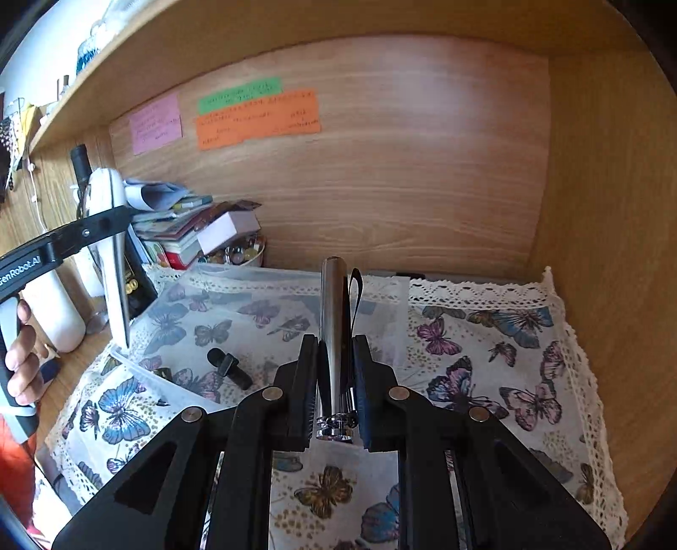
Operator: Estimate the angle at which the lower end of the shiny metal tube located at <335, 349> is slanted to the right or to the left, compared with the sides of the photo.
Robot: 0 degrees
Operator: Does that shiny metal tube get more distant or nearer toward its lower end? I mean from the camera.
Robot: Nearer
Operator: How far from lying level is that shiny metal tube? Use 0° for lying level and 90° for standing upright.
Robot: 14 degrees
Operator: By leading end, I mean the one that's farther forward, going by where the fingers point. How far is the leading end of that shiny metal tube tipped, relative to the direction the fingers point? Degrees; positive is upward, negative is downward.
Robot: 35
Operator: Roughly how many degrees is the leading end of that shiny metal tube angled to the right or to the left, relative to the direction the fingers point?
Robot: 0 degrees
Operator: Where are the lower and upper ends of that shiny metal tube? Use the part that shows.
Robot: <335, 440> and <334, 257>
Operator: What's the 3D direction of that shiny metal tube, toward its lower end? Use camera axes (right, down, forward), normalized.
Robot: (0.01, 0.75, -0.66)
